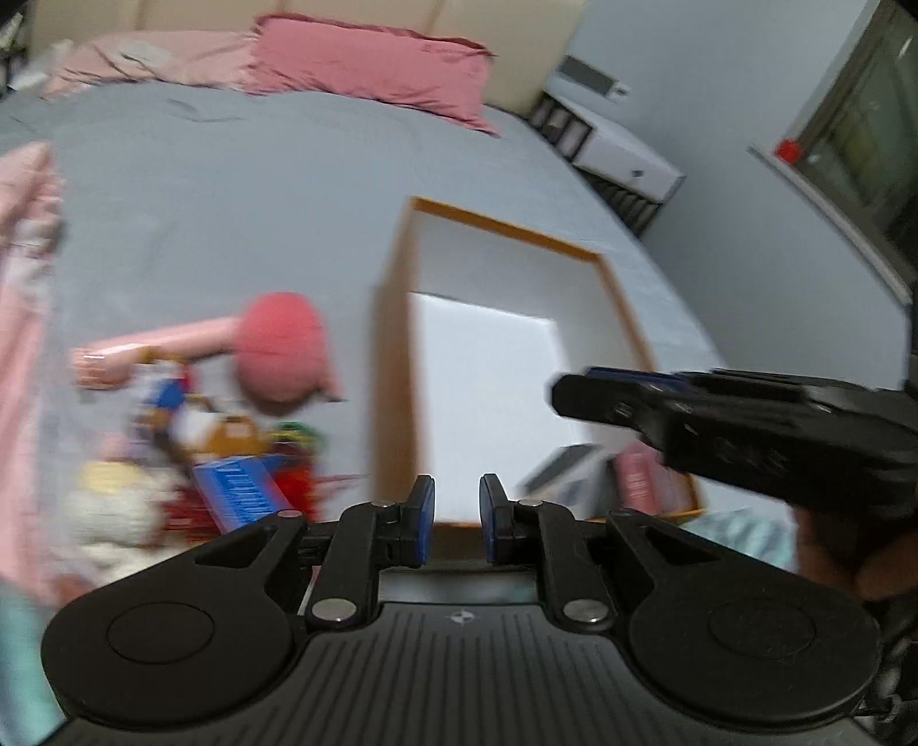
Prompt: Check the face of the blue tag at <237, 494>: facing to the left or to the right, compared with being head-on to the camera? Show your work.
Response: Normal (right, down, forward): [0.51, -0.72, -0.47]
Result: right

